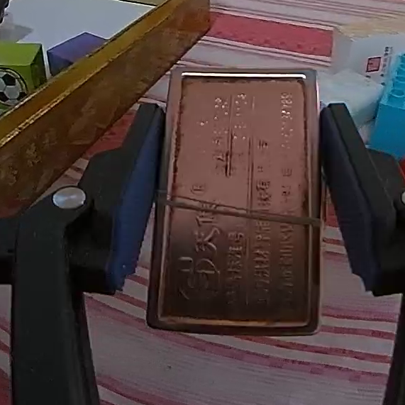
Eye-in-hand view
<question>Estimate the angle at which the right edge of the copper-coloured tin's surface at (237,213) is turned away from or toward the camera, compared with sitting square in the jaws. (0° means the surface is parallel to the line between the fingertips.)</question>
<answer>2° toward the camera</answer>
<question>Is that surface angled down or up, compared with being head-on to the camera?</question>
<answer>up</answer>
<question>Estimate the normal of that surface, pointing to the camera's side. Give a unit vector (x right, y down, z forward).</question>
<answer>x=-0.11, y=-0.24, z=-0.96</answer>
